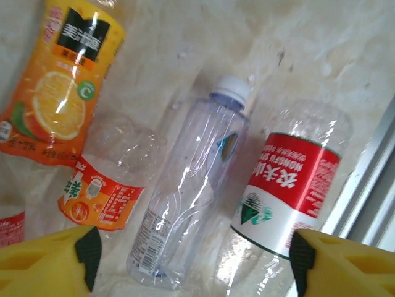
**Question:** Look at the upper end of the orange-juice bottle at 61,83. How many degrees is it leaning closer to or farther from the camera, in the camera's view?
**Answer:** farther by 7 deg

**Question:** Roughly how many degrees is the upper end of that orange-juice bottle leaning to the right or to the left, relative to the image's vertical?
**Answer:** right by 20 deg

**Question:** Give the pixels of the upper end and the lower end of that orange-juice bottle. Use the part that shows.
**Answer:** 91,3 and 33,161

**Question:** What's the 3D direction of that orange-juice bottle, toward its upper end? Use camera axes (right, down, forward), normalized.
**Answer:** (0.32, -0.95, 0.06)

